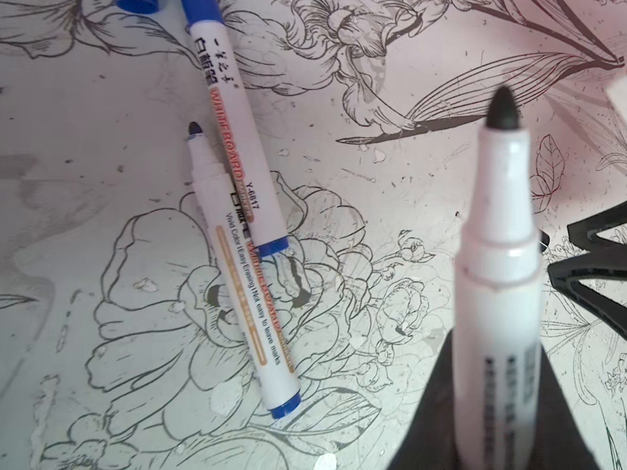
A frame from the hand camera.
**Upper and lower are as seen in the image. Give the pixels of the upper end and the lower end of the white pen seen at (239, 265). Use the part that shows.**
(193, 122) and (287, 414)

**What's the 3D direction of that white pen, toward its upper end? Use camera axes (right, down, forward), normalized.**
[-0.34, -0.94, -0.07]

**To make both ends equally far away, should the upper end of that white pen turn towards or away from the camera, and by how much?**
Turn it away from the camera by 4°.

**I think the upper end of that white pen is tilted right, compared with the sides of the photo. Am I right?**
No.

